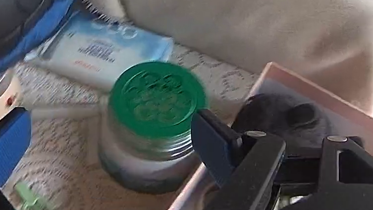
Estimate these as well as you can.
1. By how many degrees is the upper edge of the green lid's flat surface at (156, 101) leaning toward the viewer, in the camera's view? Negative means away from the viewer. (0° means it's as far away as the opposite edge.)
-34
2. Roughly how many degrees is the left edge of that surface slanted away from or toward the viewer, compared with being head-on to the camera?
5 deg toward the viewer
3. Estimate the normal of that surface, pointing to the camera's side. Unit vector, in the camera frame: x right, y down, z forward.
x=0.14, y=-0.55, z=-0.82
